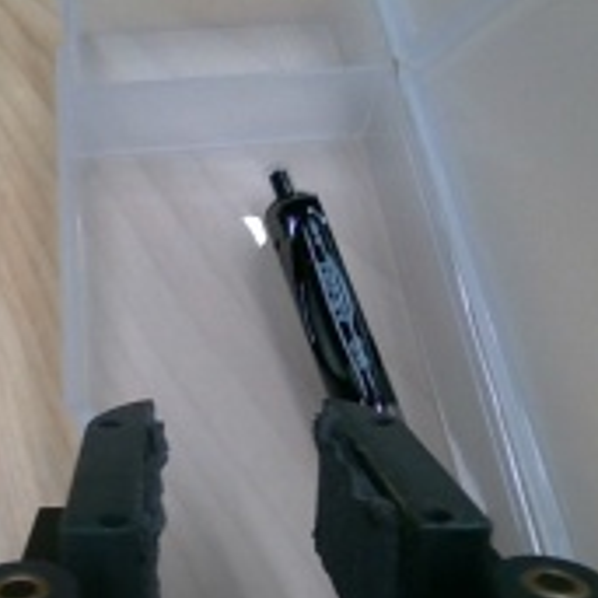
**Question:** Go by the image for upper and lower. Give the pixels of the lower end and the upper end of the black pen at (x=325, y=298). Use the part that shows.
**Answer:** (x=372, y=423) and (x=276, y=171)

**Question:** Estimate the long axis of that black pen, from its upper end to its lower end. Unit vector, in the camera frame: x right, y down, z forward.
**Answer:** (0.32, 0.86, -0.39)

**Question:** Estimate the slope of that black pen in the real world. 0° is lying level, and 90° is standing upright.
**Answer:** 6 deg.

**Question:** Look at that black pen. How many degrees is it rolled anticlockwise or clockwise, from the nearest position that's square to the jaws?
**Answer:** 19 deg anticlockwise.

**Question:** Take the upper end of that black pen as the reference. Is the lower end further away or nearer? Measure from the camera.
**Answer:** Nearer.

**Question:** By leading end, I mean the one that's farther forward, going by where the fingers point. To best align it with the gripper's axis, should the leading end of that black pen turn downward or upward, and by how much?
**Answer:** Turn it 53 deg down.

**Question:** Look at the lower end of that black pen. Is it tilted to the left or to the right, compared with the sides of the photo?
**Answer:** Right.

